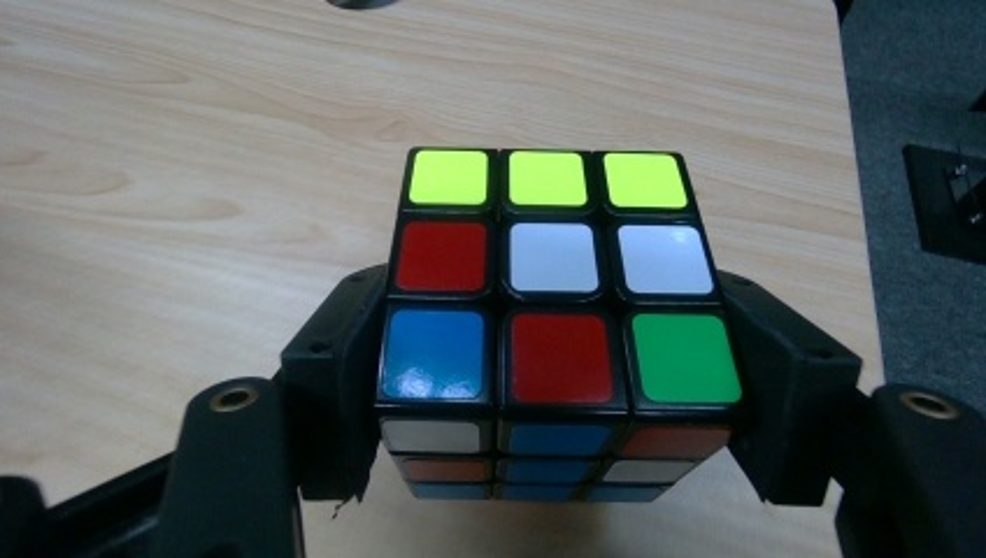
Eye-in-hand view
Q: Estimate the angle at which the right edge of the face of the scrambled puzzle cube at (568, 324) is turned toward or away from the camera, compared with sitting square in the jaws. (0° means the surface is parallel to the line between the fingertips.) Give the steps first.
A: Normal (right, down, forward): x=0.01, y=-0.53, z=-0.85
Line between the fingertips: x=1.00, y=0.01, z=0.01
Result: 0 degrees.
